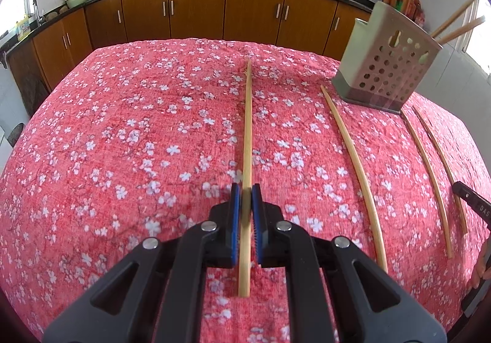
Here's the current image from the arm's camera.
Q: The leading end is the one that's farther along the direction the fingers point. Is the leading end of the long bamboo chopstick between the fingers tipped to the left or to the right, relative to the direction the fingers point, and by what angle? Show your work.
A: Ends: upper (249, 59); lower (243, 297)
Axis, lower to upper (right, down, forward): [0.03, -0.86, 0.51]
Fingers: [-0.01, -0.40, 0.92]
Result: To the right by 2 deg.
